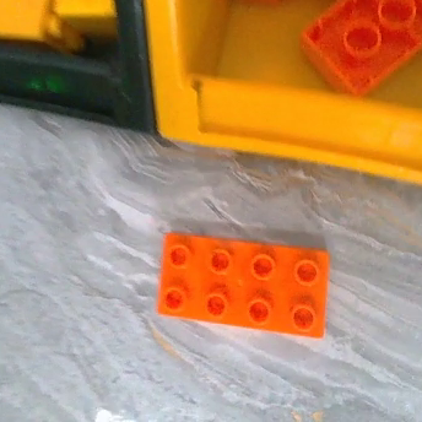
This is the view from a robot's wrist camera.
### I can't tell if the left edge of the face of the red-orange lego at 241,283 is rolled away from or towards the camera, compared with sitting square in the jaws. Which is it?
away from the camera

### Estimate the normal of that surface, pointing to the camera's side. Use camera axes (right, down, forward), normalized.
[-0.15, -0.02, -0.99]

